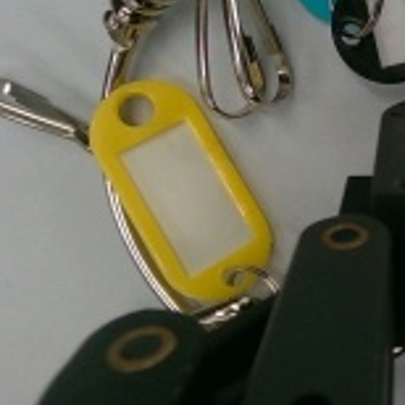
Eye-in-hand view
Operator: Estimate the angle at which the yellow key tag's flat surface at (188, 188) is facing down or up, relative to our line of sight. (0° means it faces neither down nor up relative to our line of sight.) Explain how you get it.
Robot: Normal (right, down, forward): (-0.17, -0.01, -0.98)
Result: 2° up
